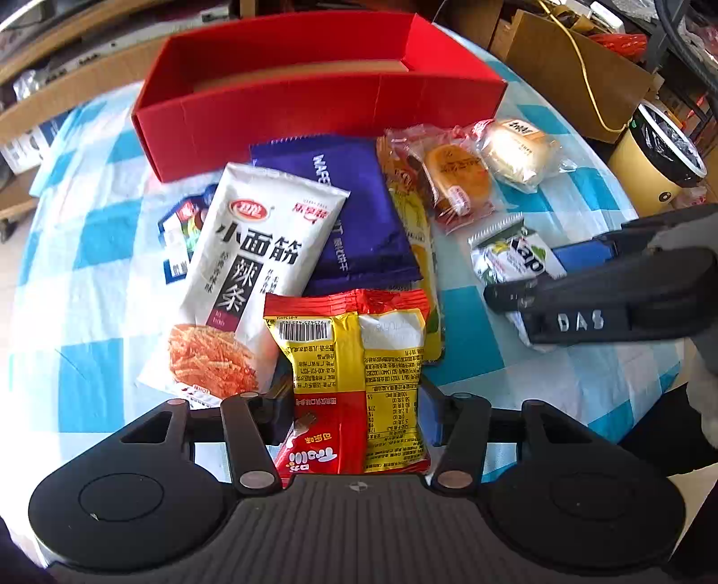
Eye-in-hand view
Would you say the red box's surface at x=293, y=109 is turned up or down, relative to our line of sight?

Down.

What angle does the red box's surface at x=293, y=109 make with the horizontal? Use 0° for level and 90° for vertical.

89 degrees.

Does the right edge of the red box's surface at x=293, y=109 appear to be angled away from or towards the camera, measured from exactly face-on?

Away.

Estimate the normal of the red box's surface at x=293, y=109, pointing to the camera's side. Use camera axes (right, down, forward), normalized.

x=0.29, y=0.86, z=-0.42

